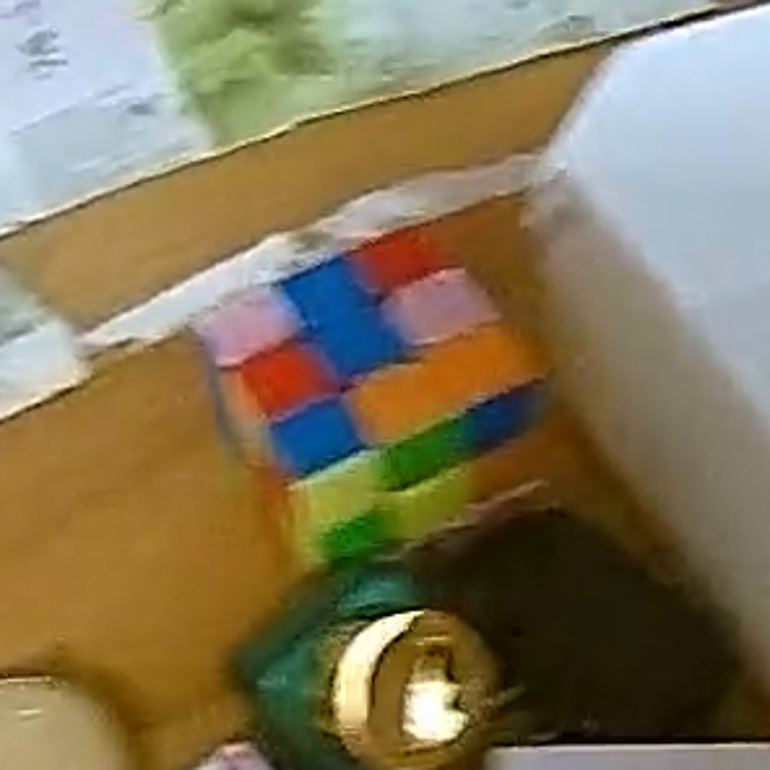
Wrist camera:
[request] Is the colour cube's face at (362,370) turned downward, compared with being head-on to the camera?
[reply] No.
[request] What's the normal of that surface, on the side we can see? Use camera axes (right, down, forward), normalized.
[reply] x=-0.09, y=-0.64, z=-0.76
